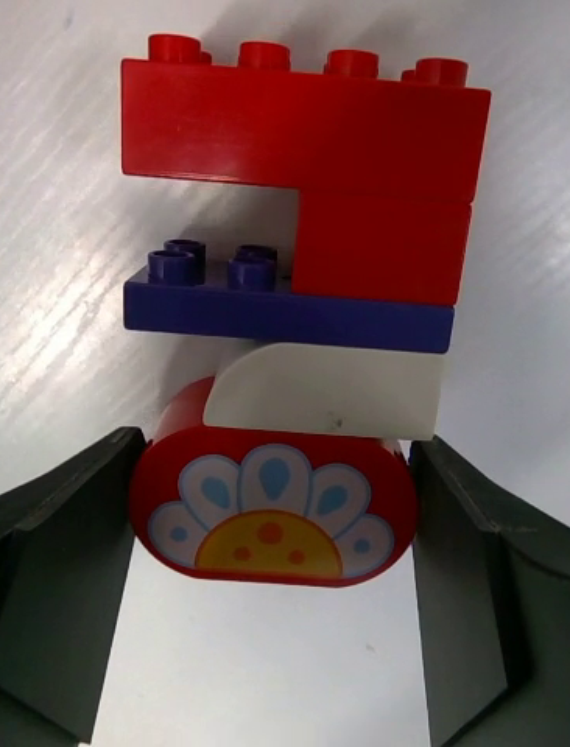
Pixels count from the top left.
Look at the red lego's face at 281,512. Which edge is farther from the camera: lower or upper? lower
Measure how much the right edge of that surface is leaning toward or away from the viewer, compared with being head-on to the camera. 1 degree toward
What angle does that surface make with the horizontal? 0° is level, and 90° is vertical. 3 degrees
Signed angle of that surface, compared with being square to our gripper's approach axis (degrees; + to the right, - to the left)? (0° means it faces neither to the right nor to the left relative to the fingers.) 0
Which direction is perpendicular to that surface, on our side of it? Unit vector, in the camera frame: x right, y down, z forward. (-0.02, 0.31, -0.95)
